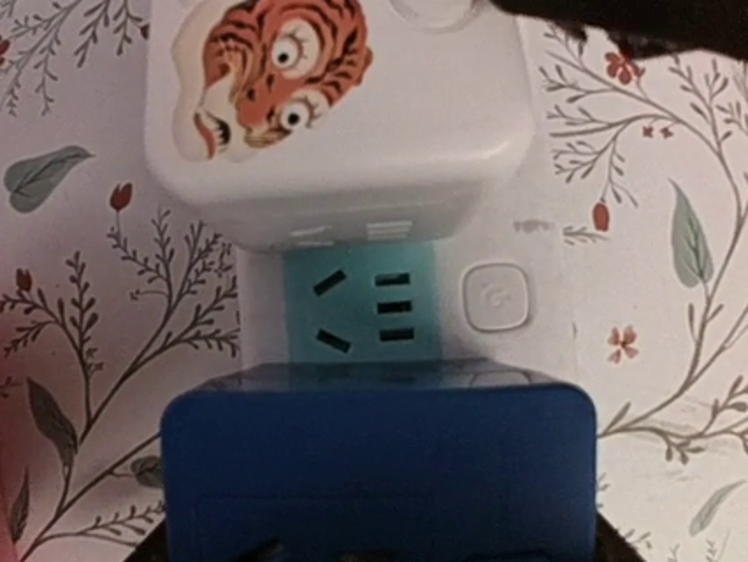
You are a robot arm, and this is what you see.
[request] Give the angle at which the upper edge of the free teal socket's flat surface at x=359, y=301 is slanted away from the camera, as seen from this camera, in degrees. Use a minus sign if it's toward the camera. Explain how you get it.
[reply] Normal (right, down, forward): x=0.01, y=-0.07, z=-1.00
Result: 2
